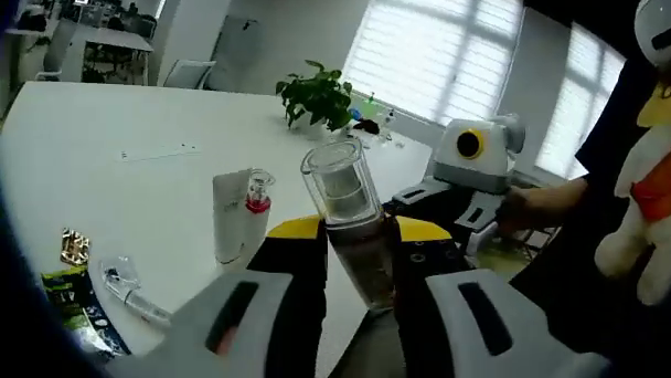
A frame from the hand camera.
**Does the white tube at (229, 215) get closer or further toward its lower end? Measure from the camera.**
Further.

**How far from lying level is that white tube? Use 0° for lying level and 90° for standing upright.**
86 degrees.

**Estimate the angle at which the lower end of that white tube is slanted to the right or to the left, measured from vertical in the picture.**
2 degrees left.

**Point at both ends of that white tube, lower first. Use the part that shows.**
(229, 264) and (232, 166)

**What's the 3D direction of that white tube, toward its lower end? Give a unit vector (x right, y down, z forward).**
[-0.26, 0.86, 0.45]

